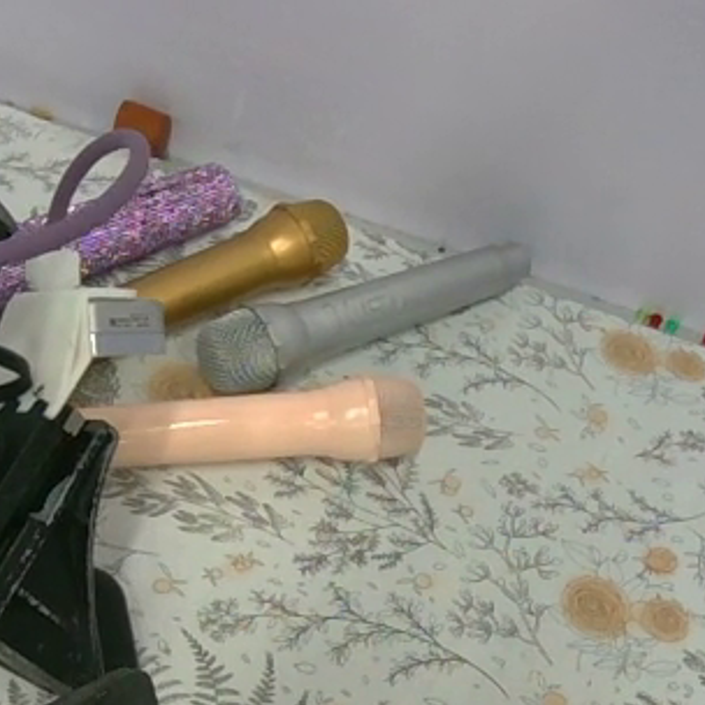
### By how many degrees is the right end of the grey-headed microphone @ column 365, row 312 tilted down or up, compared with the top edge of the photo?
up by 18°

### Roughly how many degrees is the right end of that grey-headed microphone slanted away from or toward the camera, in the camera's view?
away by 37°

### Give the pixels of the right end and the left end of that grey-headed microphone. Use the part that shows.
column 531, row 257 and column 200, row 367

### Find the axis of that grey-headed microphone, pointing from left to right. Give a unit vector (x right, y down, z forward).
(0.77, -0.28, 0.57)

